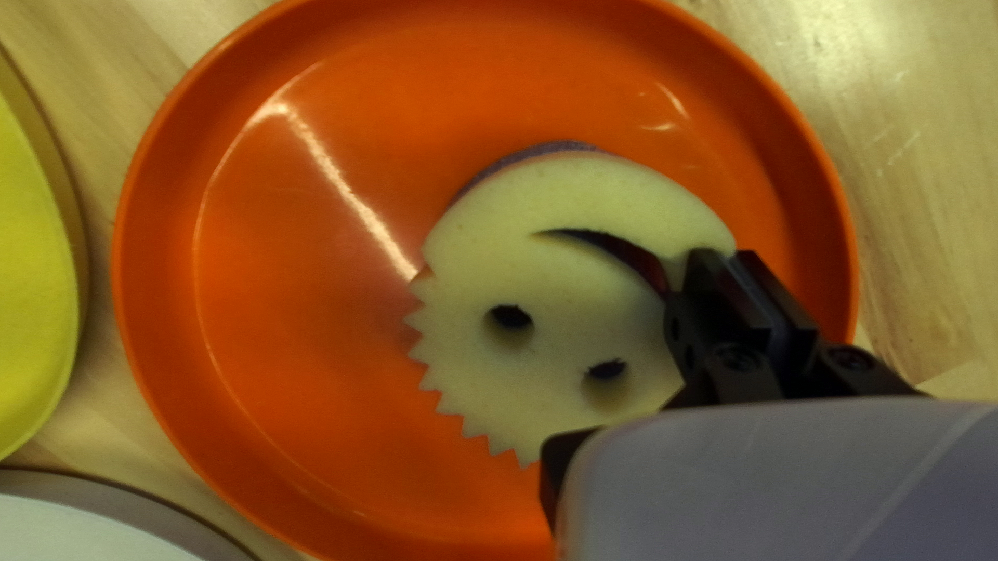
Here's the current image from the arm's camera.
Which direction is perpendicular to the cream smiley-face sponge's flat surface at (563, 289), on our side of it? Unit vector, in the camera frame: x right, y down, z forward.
[-0.07, 0.48, -0.88]
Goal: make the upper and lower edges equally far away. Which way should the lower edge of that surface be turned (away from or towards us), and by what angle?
Turn it towards us by 30°
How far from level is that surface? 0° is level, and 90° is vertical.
5°
